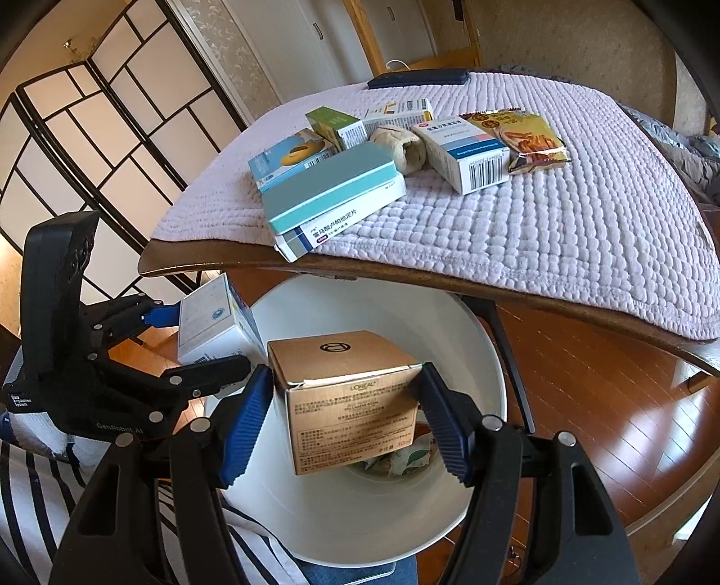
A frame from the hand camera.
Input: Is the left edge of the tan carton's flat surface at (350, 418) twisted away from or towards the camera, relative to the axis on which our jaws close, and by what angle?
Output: 19 degrees towards the camera
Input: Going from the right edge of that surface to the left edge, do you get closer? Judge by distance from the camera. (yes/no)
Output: yes
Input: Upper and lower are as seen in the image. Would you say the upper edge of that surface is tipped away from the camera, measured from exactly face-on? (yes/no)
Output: no
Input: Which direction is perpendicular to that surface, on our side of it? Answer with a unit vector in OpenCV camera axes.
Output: (0.37, 0.19, -0.91)
